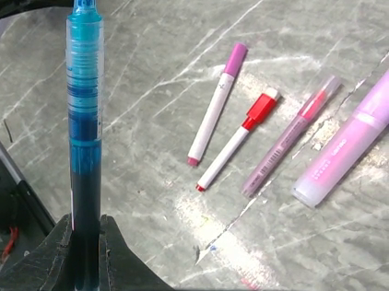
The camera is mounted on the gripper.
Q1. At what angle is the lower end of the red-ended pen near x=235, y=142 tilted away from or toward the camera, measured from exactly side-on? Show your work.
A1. Ends: lower x=197, y=189; upper x=276, y=90
Axis, upper to lower (right, down, forward): x=-0.59, y=0.80, z=0.13
Result: Away from the camera by 4°

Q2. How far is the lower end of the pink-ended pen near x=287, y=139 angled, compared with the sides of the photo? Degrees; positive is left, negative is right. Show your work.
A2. Ends: lower x=243, y=194; upper x=336, y=77
Result: 38

